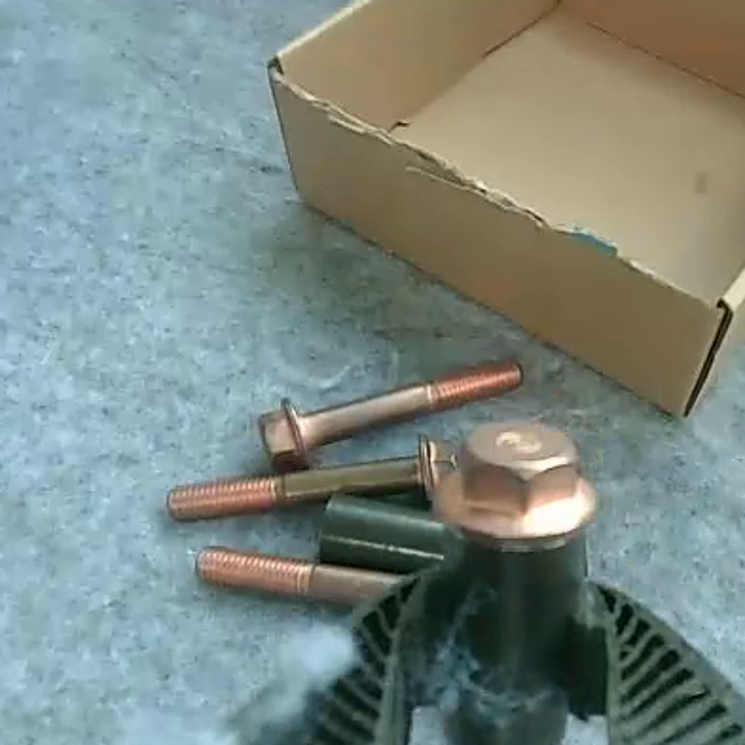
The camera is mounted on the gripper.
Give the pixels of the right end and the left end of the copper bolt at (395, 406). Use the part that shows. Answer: (521, 370) and (263, 444)
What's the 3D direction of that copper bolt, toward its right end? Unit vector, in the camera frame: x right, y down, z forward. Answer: x=0.94, y=-0.26, z=0.23
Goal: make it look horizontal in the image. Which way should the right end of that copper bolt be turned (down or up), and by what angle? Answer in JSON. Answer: {"turn": "down", "degrees": 16}
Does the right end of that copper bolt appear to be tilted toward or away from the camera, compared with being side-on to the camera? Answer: away
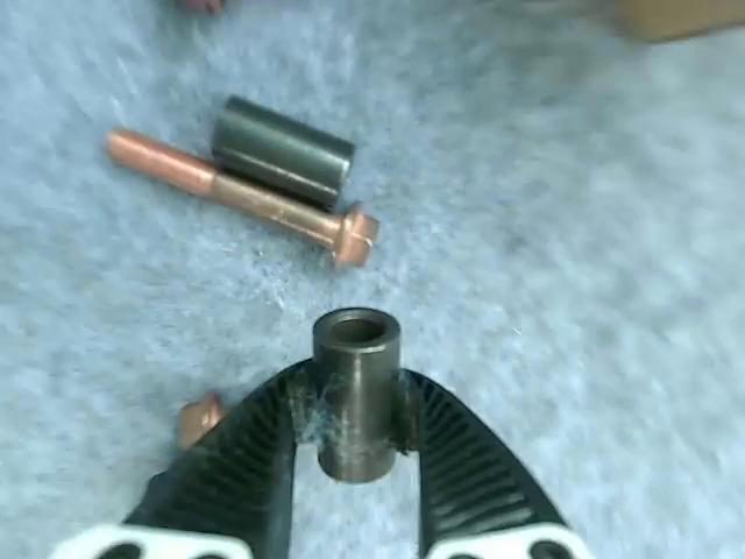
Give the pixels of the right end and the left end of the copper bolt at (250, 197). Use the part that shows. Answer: (372, 246) and (107, 139)
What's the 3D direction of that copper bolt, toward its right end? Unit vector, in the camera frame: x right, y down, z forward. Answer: x=0.93, y=0.37, z=0.03
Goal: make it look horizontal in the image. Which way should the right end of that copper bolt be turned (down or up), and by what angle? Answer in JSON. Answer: {"turn": "up", "degrees": 22}
